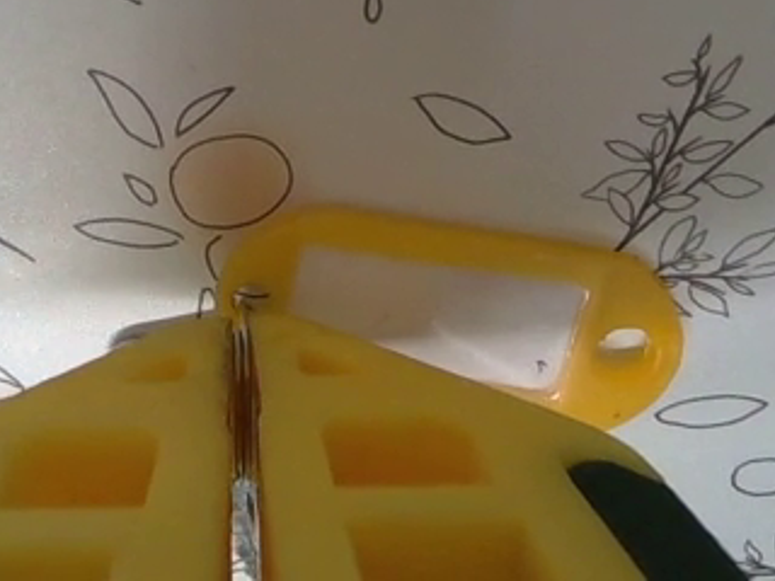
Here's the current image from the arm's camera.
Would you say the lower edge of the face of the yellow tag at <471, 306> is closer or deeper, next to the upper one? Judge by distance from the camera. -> Deeper.
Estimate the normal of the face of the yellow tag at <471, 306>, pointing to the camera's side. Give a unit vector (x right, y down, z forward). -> [0.04, 0.58, -0.81]
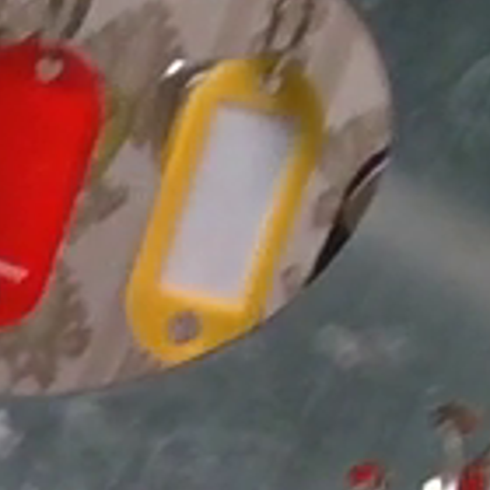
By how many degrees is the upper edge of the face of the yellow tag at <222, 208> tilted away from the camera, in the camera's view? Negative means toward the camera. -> -1
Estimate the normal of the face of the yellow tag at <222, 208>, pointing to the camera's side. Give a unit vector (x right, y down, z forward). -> [-0.24, 0.04, -0.97]
